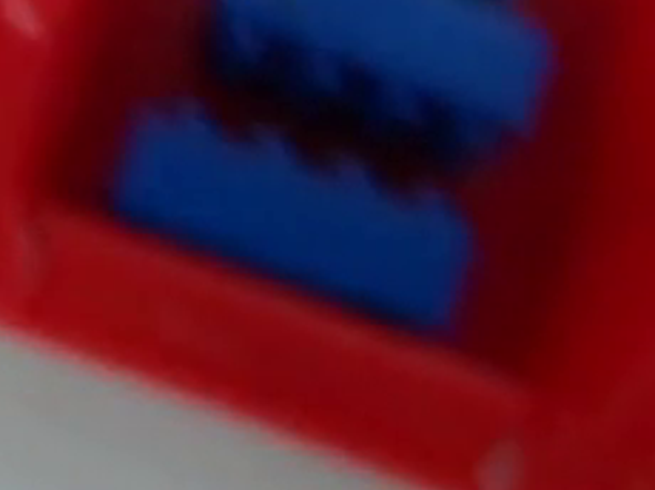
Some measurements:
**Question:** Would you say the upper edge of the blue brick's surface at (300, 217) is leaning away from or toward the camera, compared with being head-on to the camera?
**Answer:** away

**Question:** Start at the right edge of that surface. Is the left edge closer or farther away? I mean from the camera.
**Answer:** closer

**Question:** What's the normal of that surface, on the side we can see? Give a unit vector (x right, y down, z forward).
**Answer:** (0.23, -0.22, -0.95)

